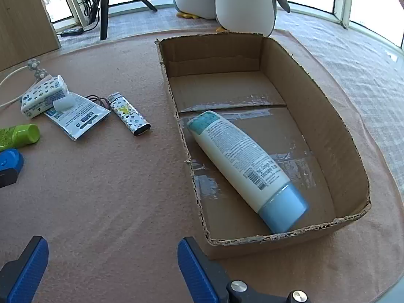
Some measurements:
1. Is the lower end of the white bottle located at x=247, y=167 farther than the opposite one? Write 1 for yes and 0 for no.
0
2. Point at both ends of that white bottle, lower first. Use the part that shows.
x=293, y=224 and x=194, y=115
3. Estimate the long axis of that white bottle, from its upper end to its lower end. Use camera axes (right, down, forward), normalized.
[0.61, 0.63, -0.48]
